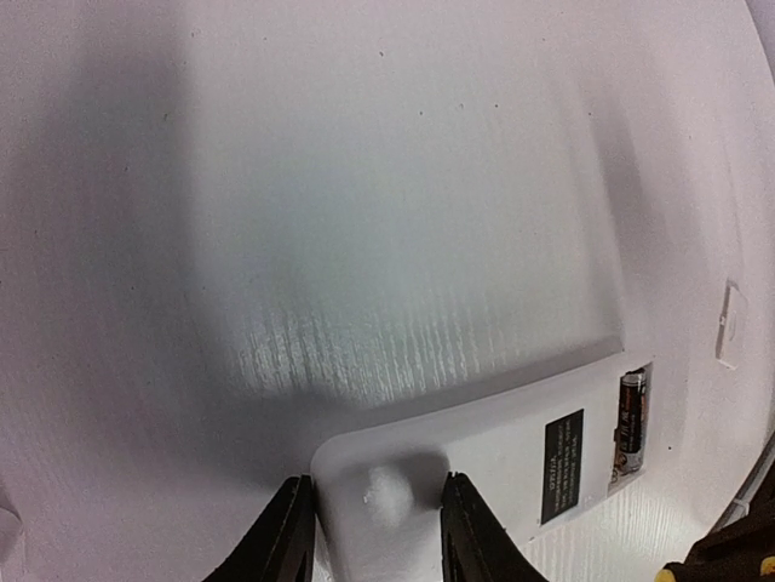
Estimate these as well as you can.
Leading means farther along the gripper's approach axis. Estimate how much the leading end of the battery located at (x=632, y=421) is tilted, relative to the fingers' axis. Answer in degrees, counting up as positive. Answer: 68
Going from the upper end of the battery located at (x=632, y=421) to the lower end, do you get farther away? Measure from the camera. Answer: yes
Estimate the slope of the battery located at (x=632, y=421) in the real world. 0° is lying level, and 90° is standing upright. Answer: 1°
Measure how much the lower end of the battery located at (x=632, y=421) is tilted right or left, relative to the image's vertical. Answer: 3° left
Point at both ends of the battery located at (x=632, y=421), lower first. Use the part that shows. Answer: (x=628, y=473) and (x=634, y=369)
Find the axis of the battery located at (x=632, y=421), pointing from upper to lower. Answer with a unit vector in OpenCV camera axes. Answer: x=0.14, y=0.99, z=0.08
